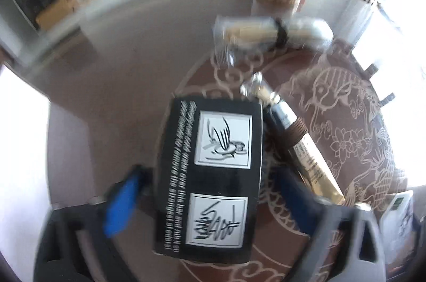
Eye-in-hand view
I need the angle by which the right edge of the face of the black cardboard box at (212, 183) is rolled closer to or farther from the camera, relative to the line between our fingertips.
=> 3 deg closer to the camera
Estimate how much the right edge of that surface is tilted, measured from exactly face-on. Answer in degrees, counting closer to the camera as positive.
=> 1
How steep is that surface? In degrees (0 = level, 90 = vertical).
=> 0 deg
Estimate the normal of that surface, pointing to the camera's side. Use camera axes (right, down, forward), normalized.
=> x=-0.01, y=-0.21, z=-0.98
